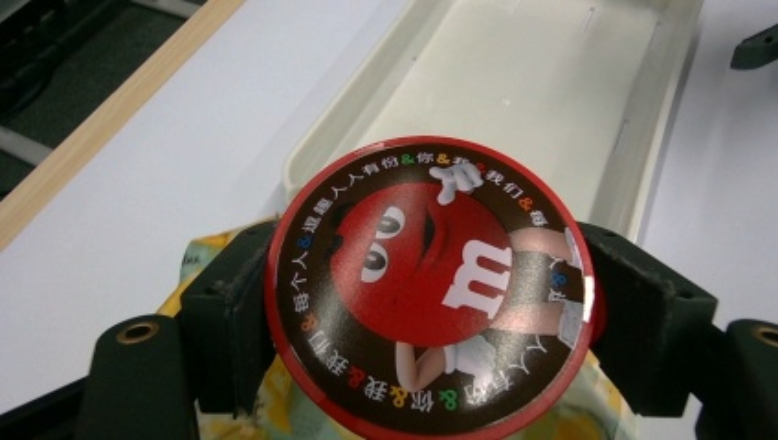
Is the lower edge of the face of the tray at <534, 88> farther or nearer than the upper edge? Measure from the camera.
nearer

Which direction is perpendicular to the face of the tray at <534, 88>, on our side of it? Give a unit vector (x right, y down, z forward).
(-0.10, -0.46, -0.88)

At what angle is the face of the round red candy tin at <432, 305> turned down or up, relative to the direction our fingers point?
up by 40 degrees

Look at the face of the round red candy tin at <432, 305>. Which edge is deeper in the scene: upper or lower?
upper

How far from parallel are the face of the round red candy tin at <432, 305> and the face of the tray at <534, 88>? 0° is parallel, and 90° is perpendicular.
6 degrees

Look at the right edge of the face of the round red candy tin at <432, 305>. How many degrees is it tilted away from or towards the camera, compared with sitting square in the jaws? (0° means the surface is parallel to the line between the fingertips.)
towards by 2 degrees

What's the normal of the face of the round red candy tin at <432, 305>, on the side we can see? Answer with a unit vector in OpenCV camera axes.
(-0.03, -0.38, -0.92)

